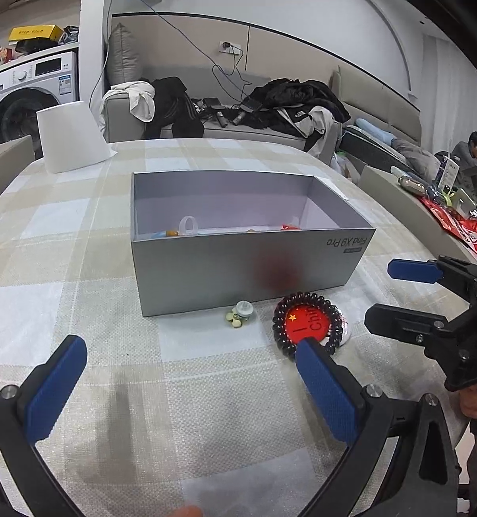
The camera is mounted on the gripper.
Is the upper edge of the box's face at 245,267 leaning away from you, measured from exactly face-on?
No.
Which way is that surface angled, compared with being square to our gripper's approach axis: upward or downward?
Down.
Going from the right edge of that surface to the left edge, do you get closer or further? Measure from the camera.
Closer.
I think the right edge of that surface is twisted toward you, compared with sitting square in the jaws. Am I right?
No.
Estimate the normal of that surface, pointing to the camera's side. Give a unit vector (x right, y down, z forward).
(0.33, 0.65, -0.69)
